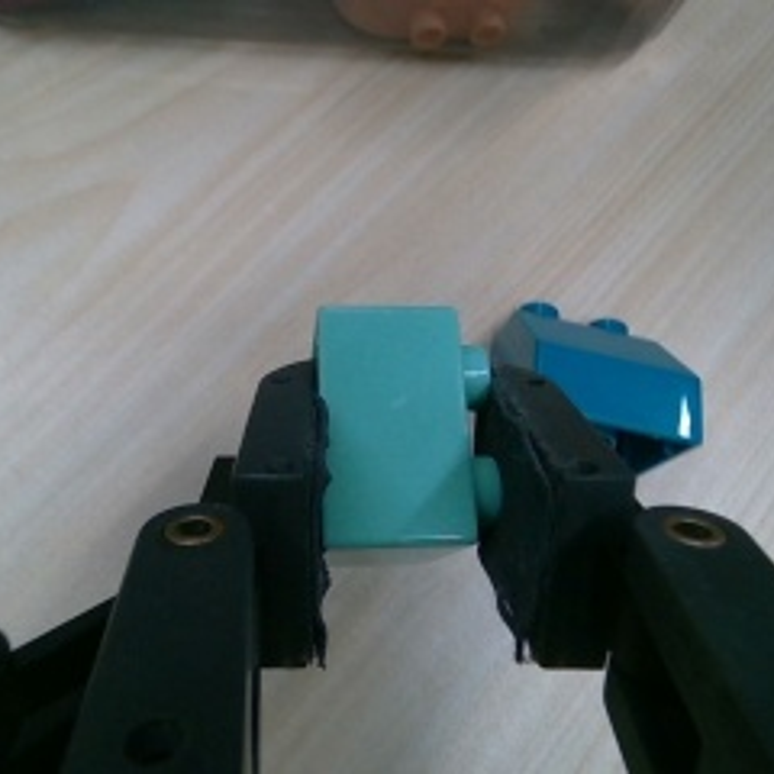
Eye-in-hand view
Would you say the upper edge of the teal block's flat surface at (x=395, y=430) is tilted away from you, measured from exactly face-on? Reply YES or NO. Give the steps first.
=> Normal (right, down, forward): (0.05, -0.35, -0.94)
Result: YES
